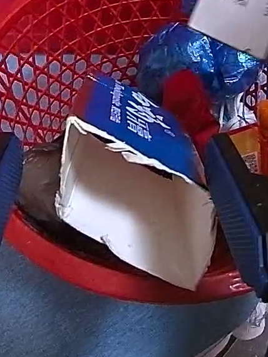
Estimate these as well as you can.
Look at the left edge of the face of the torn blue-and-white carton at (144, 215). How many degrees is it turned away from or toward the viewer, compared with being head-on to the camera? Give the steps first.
Normal (right, down, forward): x=-0.02, y=-0.02, z=-1.00
Result: 0 degrees.
